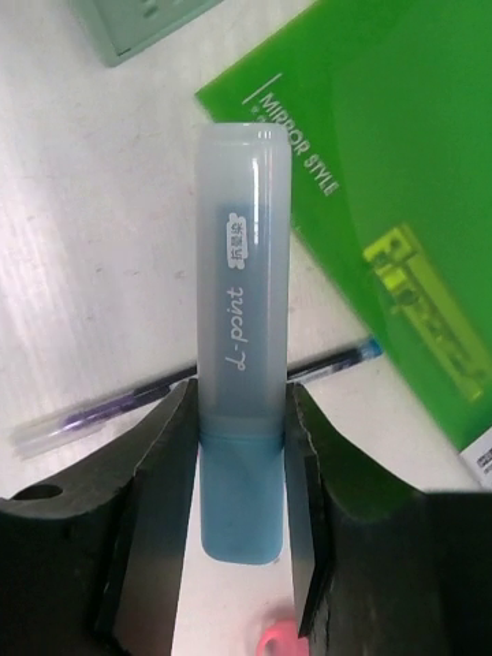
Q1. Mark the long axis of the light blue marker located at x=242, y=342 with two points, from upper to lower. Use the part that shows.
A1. x=242, y=123 and x=242, y=564

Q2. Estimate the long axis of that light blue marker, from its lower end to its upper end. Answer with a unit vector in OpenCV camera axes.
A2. [0.00, -0.98, -0.19]

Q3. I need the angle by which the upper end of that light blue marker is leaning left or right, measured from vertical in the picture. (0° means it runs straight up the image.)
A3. 0 degrees

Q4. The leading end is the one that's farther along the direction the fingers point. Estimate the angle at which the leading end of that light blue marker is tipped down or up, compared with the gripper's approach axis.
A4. 51 degrees up

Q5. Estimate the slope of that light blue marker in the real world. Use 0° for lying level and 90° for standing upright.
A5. 0 degrees

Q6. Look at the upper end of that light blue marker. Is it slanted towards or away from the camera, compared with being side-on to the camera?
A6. Towards the camera

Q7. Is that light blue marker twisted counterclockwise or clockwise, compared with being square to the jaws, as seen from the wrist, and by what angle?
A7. 0 degrees

